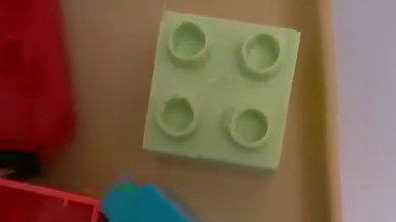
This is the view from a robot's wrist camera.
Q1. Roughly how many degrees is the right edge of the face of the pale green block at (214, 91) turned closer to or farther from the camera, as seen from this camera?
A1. 3 deg closer

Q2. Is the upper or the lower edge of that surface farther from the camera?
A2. upper

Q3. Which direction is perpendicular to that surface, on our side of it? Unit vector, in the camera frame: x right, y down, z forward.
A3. (-0.09, -0.26, -0.96)

